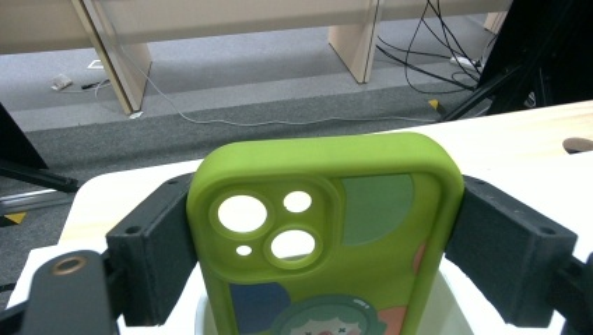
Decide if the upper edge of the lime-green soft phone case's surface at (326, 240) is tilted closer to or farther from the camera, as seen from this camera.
Closer to the camera
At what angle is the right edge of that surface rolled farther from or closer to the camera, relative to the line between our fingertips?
Farther from the camera by 5°
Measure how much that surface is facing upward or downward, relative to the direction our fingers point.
Downward by 8°
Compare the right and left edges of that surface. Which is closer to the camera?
The left edge
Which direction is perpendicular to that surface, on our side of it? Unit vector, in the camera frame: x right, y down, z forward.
(0.09, 0.44, -0.90)
